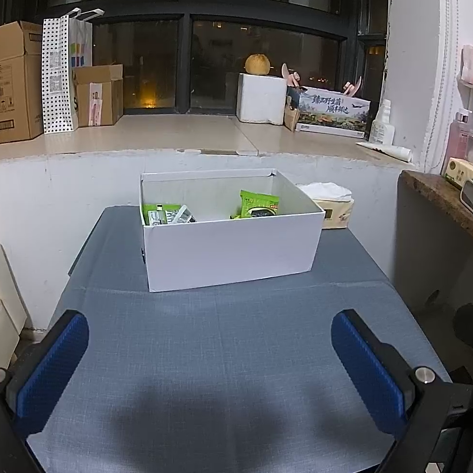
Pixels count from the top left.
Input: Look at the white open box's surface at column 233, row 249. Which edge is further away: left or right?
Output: right
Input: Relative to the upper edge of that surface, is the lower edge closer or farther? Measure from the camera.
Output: farther
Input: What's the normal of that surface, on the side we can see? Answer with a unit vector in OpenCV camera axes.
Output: (0.31, 0.54, -0.79)
